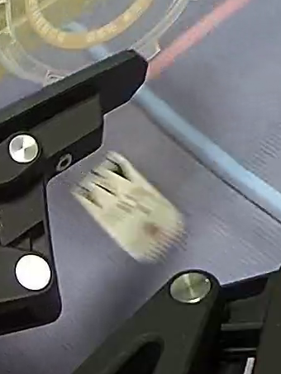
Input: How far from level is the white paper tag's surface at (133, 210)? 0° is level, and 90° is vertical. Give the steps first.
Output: Normal (right, down, forward): (-0.29, -0.44, -0.85)
Up: (-0.30, -0.45, -0.84)
Result: 0°.
